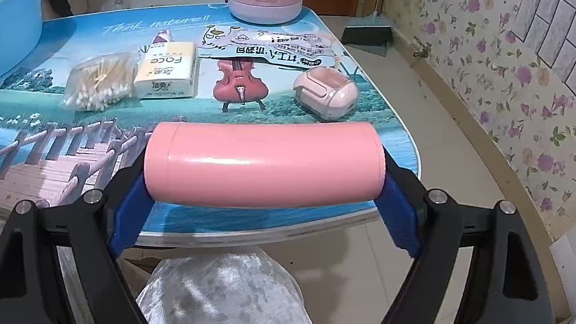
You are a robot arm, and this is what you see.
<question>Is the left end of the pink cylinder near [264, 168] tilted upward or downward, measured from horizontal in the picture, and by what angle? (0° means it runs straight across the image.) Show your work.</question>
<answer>Ends: left [144, 160]; right [384, 162]
Result: 0°</answer>
